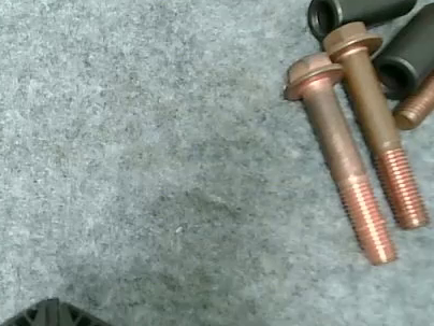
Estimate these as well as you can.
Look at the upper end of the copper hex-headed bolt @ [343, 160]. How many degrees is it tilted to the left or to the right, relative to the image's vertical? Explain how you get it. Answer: Ends: upper [301, 59]; lower [385, 263]
Result: 22 degrees to the left
